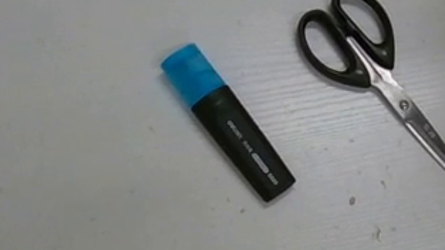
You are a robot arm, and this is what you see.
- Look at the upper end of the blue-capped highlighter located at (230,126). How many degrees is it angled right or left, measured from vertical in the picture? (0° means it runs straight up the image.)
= 38 degrees left
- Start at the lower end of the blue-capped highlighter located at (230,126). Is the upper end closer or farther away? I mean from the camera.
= farther away
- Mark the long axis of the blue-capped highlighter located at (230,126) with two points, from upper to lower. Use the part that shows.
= (174,53) and (282,193)
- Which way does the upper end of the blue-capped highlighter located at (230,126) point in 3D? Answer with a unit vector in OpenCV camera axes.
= x=-0.59, y=-0.78, z=0.18
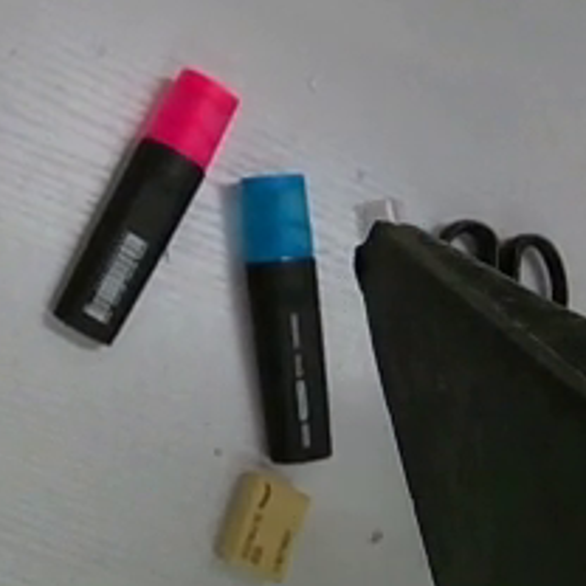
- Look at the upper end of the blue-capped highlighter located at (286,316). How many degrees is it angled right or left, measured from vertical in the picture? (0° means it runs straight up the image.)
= 6 degrees left
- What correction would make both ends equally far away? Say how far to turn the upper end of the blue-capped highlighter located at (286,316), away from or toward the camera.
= turn it 2 degrees away from the camera
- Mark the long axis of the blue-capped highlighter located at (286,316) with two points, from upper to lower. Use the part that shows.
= (270,176) and (302,462)
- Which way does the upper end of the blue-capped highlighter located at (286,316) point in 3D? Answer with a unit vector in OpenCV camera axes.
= x=-0.10, y=-0.99, z=-0.02
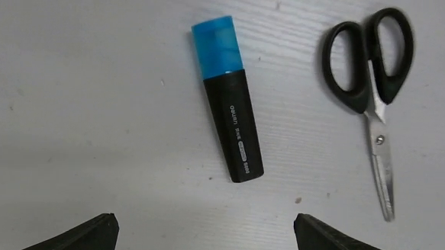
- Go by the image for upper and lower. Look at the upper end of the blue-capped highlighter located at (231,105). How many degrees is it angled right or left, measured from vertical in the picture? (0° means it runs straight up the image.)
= 13 degrees left
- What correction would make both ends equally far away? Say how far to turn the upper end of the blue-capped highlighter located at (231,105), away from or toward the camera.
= turn it 6 degrees away from the camera
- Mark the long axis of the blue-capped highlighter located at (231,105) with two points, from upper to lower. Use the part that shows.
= (211,20) and (248,180)
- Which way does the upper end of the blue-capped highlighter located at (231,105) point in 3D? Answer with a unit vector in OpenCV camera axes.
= x=-0.24, y=-0.96, z=-0.16
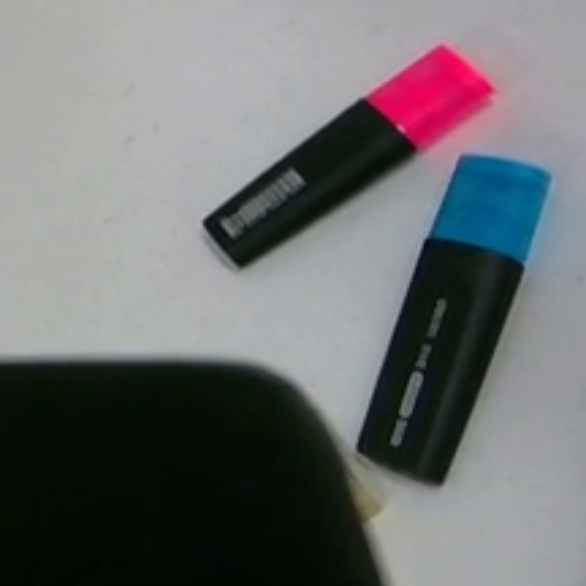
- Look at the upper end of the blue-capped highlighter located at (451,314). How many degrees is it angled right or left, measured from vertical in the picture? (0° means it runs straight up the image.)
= 18 degrees right
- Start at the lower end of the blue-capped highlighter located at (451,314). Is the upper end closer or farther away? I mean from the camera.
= farther away
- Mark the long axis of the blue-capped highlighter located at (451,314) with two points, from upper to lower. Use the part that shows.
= (503,157) and (398,472)
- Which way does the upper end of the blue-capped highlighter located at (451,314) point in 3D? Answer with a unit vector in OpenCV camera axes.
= x=0.35, y=-0.91, z=0.23
